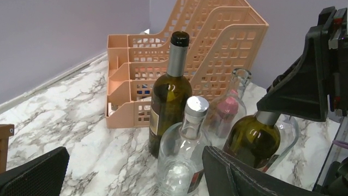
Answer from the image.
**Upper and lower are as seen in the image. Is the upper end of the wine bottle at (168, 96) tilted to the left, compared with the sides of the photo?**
no

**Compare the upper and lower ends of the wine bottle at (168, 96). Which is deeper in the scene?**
the lower end

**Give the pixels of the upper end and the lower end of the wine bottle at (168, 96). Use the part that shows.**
(186, 32) and (151, 156)

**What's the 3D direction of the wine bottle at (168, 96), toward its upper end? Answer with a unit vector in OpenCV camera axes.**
(0.24, -0.80, -0.55)

